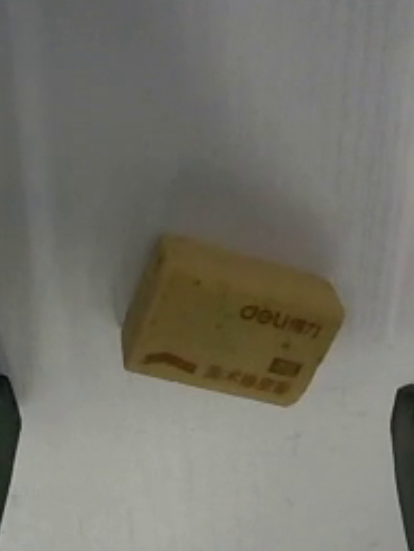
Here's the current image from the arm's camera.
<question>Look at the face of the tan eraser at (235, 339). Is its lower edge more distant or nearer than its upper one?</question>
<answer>More distant.</answer>
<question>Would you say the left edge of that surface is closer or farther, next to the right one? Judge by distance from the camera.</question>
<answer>Closer.</answer>
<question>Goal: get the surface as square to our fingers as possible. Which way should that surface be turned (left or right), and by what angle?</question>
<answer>Turn it left by 12°.</answer>
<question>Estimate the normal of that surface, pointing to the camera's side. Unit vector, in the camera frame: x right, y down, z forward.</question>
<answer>(0.17, 0.49, -0.86)</answer>
